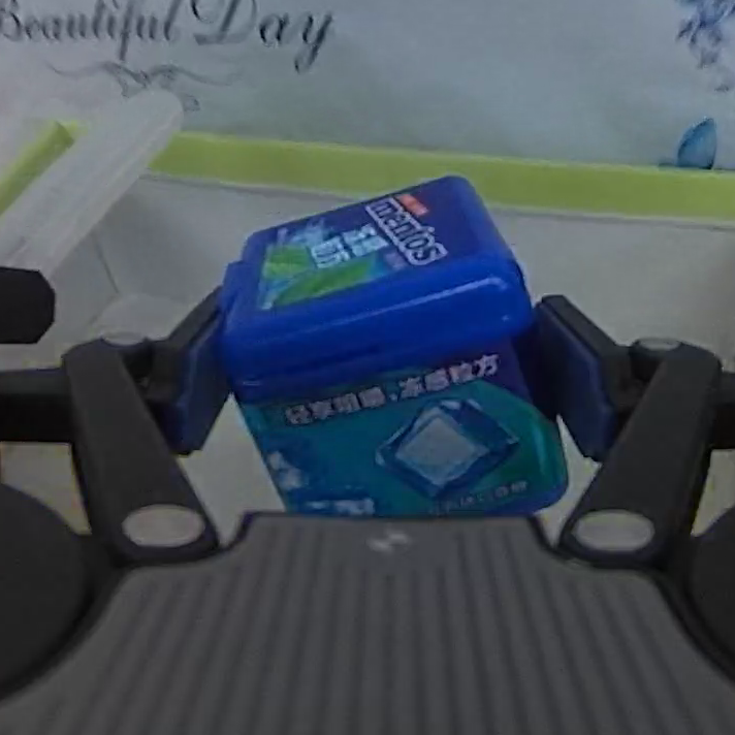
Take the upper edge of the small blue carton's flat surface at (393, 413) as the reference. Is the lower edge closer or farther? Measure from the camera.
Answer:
Farther.
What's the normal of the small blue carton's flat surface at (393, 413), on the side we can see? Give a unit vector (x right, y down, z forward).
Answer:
(-0.02, 0.50, -0.87)
